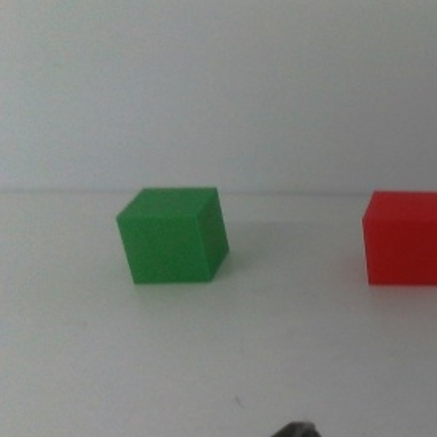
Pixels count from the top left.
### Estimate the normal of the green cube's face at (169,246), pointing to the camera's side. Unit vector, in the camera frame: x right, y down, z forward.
(-0.28, 0.18, -0.94)

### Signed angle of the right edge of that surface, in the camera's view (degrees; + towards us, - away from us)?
20

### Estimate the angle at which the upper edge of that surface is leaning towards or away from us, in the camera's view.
towards us by 13 deg

